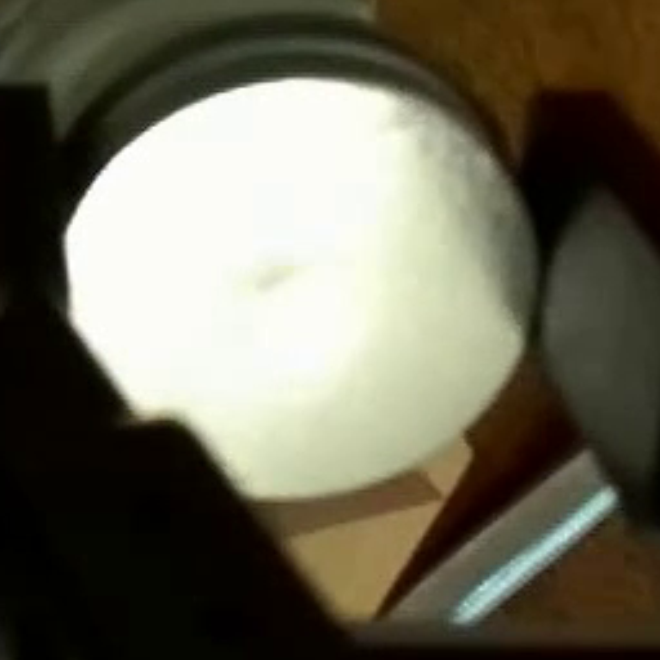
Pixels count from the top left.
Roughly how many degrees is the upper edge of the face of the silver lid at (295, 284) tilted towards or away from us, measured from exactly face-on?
Towards by 26°
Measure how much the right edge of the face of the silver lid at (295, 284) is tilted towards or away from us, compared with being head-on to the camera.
Away by 13°
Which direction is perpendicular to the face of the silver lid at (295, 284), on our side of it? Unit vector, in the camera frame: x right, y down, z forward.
[0.22, 0.44, -0.87]
